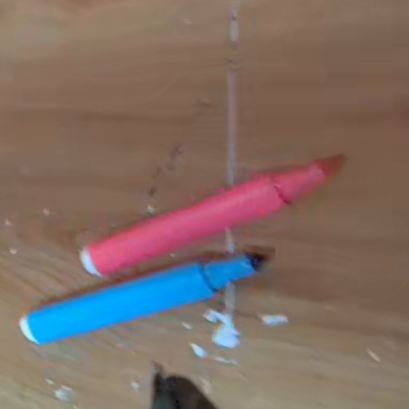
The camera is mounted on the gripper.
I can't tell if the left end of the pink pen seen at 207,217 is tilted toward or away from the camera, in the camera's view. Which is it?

away

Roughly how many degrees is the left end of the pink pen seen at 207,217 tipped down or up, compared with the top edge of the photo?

22° down

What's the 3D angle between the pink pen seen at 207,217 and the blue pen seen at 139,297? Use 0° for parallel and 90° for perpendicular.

3°

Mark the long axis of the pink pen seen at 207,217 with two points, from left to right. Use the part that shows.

84,266 and 344,163

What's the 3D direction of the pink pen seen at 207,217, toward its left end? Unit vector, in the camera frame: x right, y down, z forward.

x=-0.89, y=0.39, z=0.25

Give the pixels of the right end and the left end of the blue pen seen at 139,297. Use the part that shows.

265,261 and 22,332

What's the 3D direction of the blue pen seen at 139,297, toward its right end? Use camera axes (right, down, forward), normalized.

x=0.90, y=-0.35, z=-0.27

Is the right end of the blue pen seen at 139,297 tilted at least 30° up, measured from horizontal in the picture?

no

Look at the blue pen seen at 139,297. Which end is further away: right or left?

left

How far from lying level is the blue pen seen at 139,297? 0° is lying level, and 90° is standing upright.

2°

